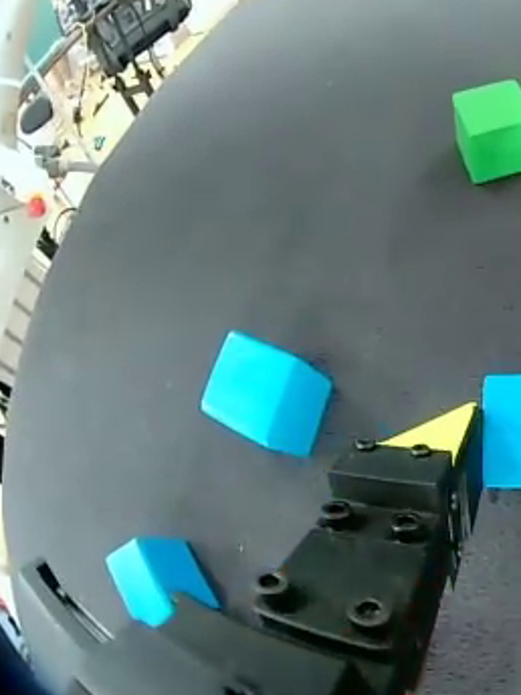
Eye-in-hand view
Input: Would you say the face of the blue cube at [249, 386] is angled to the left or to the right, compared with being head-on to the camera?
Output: to the left
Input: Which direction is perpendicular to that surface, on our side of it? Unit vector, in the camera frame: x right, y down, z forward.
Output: (-0.51, -0.33, -0.80)
